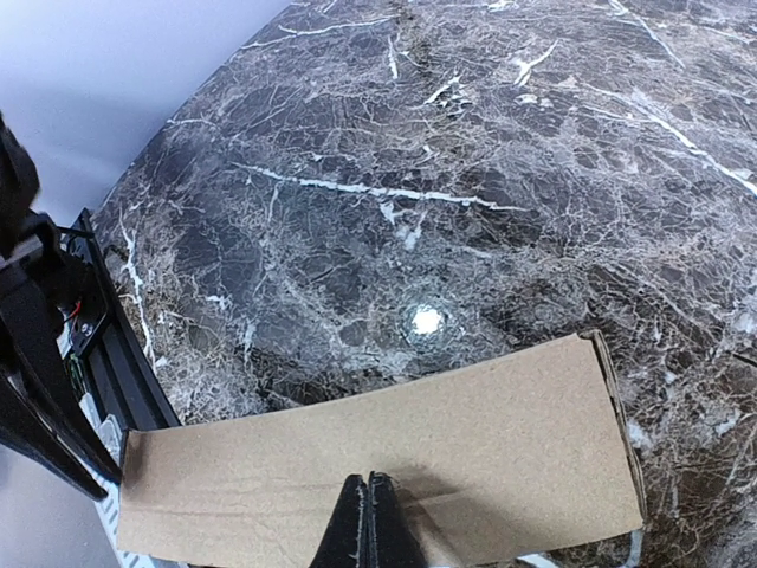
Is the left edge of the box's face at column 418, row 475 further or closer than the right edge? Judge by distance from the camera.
further
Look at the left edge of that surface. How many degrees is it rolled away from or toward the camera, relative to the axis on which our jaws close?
24 deg away from the camera
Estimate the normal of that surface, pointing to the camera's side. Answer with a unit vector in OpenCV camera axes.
[-0.39, -0.52, -0.76]
